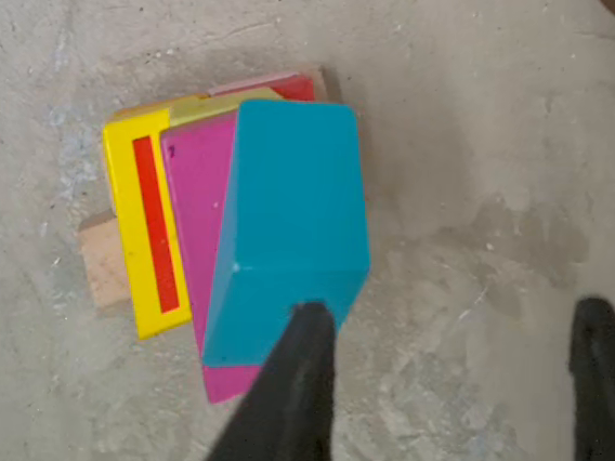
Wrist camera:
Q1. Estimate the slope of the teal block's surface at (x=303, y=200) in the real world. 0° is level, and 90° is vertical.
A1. 33 deg

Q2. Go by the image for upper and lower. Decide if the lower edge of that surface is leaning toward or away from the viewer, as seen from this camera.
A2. Toward

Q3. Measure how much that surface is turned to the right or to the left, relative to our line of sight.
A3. Right by 13 deg

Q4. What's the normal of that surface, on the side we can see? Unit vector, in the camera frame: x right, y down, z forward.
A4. (0.21, -0.33, -0.92)

